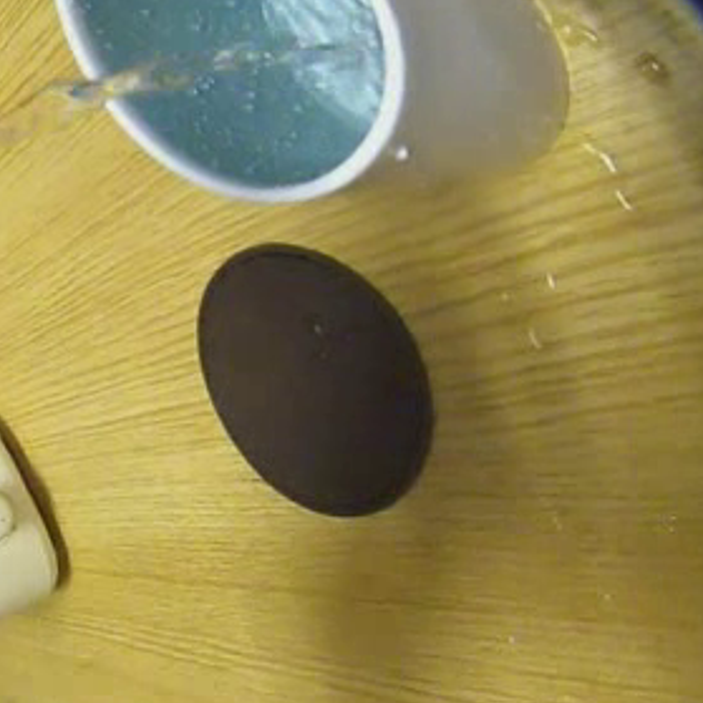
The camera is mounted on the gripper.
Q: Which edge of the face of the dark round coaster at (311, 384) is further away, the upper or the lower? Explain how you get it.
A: Normal (right, down, forward): [-0.52, 0.23, -0.82]
Result: the lower edge
